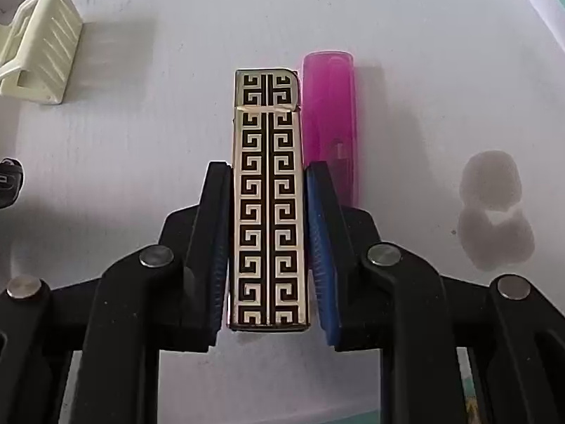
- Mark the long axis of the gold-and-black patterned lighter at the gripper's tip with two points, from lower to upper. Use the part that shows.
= (270,331) and (265,69)
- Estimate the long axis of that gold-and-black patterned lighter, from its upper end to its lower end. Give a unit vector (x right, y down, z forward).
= [0.04, 0.92, -0.39]
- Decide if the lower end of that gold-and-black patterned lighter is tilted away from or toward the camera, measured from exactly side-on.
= Toward.
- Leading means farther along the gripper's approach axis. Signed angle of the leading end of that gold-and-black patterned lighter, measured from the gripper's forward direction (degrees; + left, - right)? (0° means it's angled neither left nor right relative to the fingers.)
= 1
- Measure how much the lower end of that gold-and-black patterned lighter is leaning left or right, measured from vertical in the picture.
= 1° right.
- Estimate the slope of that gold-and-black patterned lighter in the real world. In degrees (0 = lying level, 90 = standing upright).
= 8°.
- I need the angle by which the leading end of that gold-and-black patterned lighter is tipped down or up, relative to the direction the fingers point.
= 33° up.
